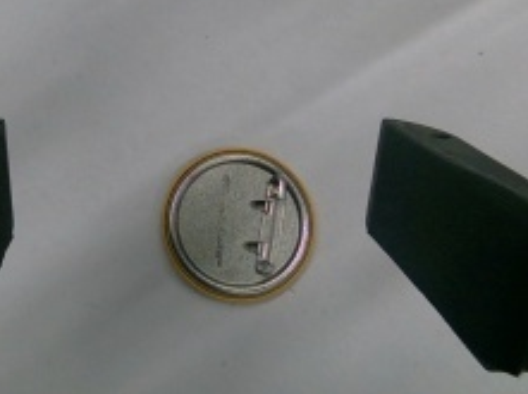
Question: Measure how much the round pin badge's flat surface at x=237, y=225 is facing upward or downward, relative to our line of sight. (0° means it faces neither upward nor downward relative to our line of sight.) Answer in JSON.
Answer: {"direction": "up", "degrees": 5}

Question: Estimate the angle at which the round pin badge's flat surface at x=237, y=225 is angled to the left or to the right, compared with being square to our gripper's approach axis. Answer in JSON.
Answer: {"direction": "none", "degrees": 0}

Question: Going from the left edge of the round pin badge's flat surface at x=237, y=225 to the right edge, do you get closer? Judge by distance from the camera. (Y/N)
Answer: N

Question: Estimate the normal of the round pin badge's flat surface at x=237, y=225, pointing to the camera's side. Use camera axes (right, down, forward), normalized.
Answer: x=0.20, y=-0.14, z=-0.97

